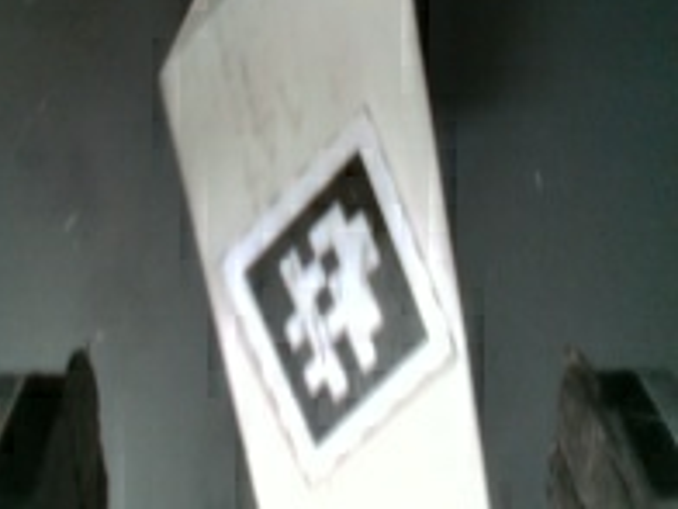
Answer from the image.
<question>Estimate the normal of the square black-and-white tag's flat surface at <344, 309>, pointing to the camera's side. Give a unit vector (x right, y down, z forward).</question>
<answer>x=0.05, y=0.44, z=-0.90</answer>
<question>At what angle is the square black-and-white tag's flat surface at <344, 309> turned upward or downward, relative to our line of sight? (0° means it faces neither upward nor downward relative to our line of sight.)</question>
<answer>Down by 29°.</answer>
